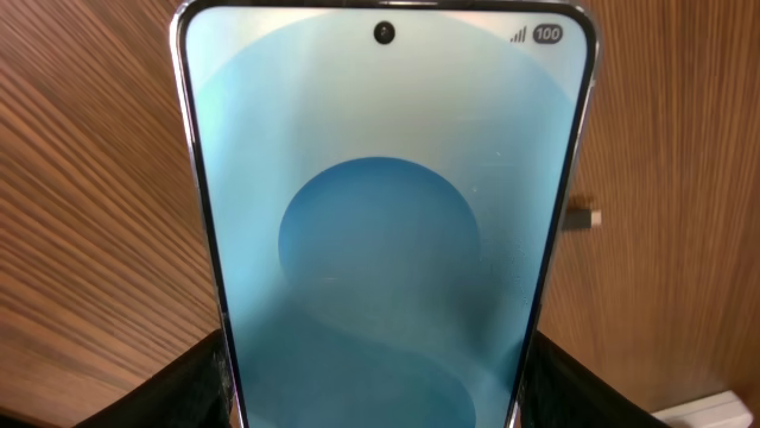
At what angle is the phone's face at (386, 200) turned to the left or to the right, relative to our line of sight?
0 degrees
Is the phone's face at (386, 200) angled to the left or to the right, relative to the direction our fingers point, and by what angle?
1 degree to the left
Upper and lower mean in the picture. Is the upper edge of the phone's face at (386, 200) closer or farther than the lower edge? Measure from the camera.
Closer
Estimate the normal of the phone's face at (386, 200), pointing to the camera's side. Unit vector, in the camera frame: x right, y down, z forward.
(-0.02, 0.37, -0.93)
